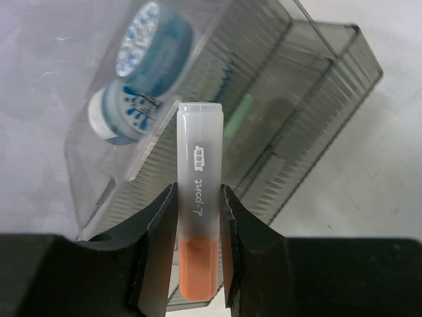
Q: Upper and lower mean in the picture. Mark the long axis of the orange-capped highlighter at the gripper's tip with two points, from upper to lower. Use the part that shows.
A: <197, 102> and <198, 300>
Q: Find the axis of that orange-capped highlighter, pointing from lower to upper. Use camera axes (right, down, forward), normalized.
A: (0.01, -0.98, -0.17)
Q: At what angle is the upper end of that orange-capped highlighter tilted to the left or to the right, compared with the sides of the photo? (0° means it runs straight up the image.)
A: 0°.
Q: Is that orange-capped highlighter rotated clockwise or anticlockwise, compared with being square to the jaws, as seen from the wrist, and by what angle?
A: 0°.
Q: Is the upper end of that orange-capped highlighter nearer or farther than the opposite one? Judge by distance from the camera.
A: Nearer.
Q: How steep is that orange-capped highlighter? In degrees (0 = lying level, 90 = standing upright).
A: 22°.
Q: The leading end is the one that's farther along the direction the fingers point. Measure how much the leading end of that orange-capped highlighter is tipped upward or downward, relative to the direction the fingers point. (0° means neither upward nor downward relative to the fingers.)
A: Up by 50°.
